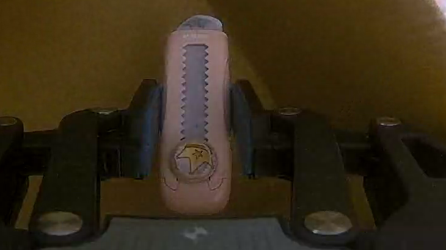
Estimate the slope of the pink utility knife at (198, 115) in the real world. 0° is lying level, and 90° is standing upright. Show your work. Ends: lower (192, 214); upper (204, 15)
Axis, upper to lower (right, down, forward): x=-0.03, y=0.94, z=-0.34
Up: x=0.34, y=-0.05, z=-0.94
Result: 15°.
